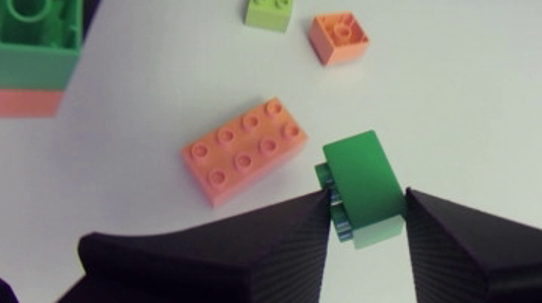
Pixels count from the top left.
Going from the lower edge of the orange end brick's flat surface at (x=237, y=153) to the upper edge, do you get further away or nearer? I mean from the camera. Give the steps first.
Normal (right, down, forward): x=0.16, y=-0.41, z=-0.90
Result: further away
